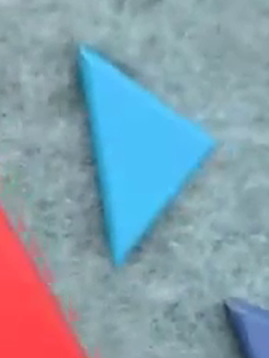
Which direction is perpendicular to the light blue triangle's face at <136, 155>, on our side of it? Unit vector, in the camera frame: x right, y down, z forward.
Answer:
(0.13, 0.20, -0.97)
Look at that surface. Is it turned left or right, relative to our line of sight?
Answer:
right
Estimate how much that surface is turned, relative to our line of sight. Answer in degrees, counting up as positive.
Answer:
-10
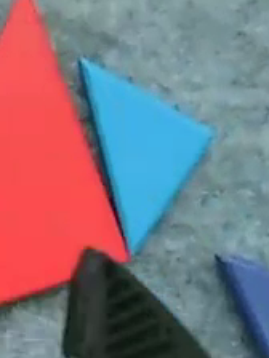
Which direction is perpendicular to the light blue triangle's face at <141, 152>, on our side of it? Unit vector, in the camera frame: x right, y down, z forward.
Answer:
(0.18, 0.10, -0.98)
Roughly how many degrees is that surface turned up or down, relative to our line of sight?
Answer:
down by 4 degrees
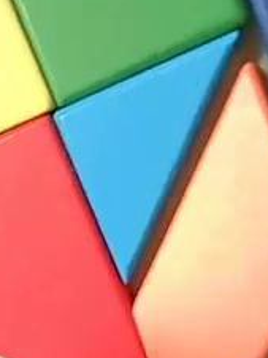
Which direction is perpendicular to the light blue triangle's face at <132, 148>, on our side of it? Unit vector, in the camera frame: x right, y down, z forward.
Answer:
(-0.12, 0.11, -0.99)
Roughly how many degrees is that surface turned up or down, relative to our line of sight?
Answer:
down by 4 degrees
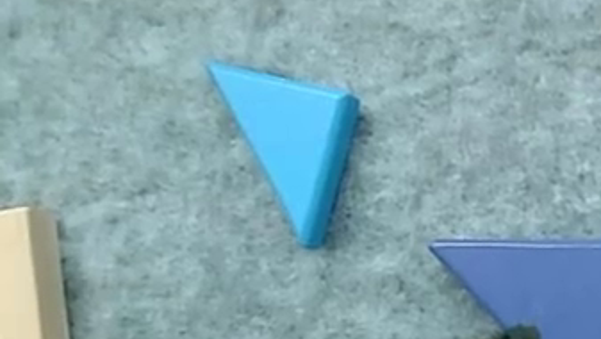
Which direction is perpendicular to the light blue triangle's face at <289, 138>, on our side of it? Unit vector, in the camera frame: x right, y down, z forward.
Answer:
(-0.46, -0.15, -0.88)
